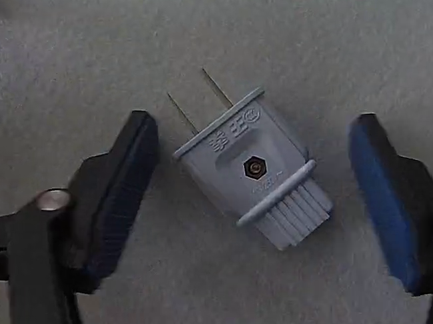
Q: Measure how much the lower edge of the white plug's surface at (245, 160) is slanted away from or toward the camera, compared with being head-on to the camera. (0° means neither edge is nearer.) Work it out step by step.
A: Normal (right, down, forward): (-0.16, 0.12, -0.98)
Result: Away by 7 degrees
